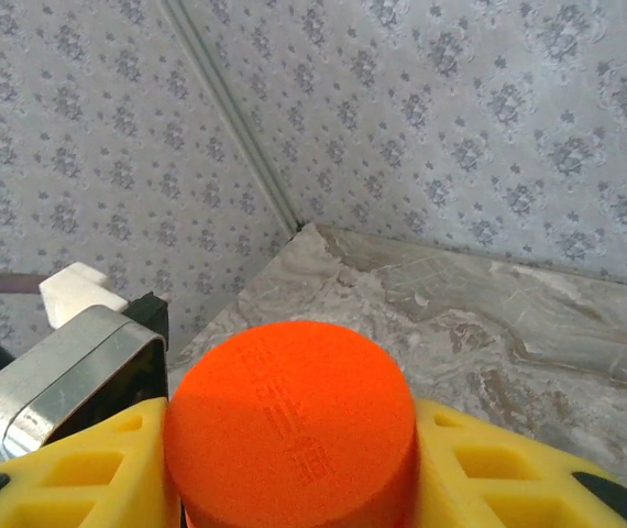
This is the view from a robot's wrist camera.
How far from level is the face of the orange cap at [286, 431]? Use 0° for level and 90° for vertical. 21 deg
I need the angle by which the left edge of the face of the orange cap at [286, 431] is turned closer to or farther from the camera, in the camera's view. 5 deg farther
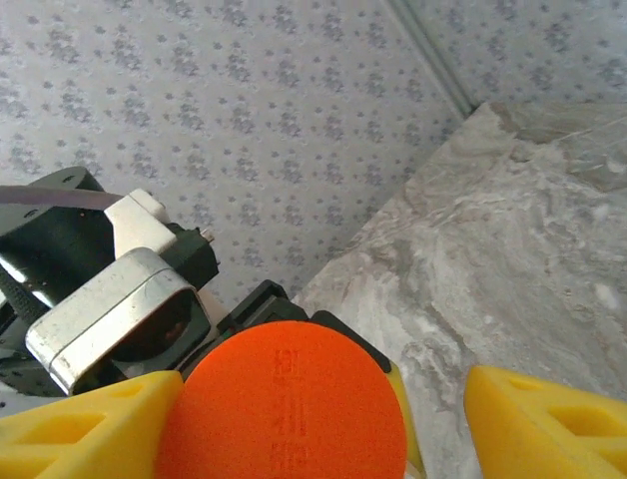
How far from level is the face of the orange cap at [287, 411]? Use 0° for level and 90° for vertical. 45 deg
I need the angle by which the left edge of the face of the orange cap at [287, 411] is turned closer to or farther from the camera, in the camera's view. 5 deg farther
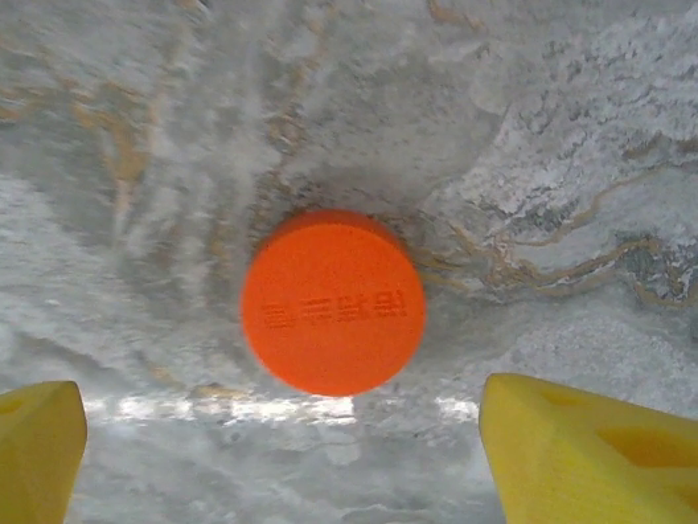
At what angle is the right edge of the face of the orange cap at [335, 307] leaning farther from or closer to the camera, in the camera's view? 0 deg
